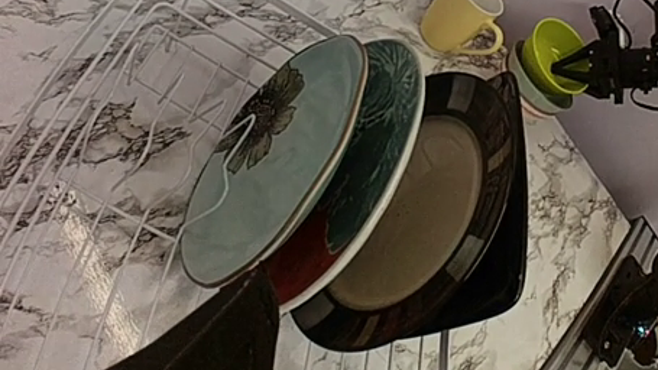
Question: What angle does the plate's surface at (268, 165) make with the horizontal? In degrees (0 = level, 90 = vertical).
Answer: 75 degrees

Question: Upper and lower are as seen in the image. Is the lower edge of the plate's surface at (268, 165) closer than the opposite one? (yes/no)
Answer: Yes

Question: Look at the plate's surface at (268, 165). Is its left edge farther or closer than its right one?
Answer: Farther

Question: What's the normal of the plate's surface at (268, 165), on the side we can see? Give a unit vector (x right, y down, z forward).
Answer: [-0.74, -0.48, -0.48]

